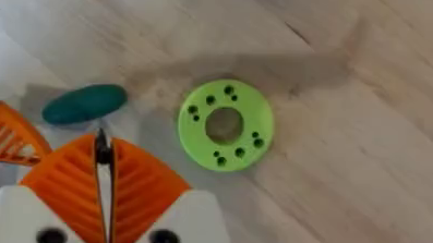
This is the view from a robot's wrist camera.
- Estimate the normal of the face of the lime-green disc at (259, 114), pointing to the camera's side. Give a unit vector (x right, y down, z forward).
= [0.08, 0.08, -0.99]
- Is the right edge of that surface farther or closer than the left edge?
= farther
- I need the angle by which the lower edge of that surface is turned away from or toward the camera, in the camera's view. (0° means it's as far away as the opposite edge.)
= away by 4°
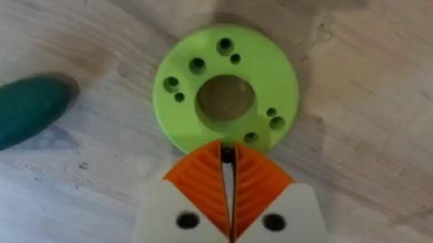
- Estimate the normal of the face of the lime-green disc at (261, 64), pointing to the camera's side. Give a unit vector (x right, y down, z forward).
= [-0.01, 0.36, -0.93]
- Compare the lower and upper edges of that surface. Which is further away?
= lower
